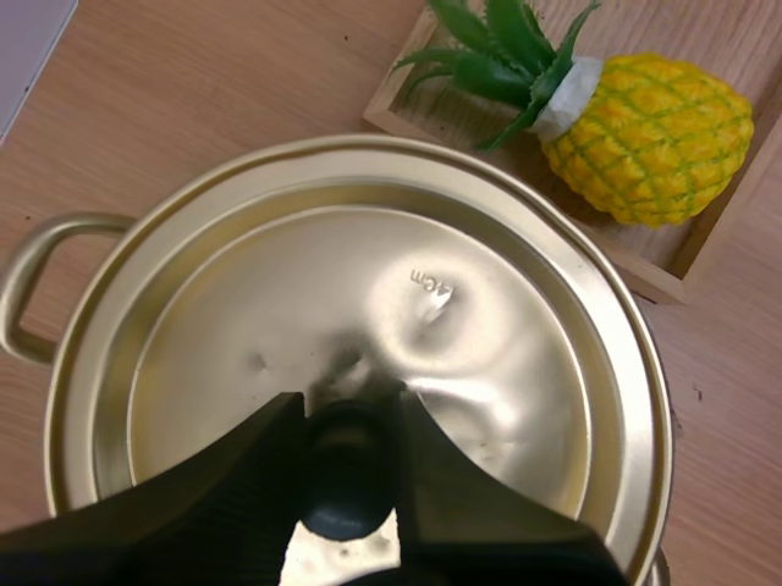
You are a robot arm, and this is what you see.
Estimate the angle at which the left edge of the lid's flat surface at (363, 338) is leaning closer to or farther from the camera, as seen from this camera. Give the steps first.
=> Normal (right, down, forward): (-0.03, 0.05, -1.00)
Result: farther from the camera by 5°
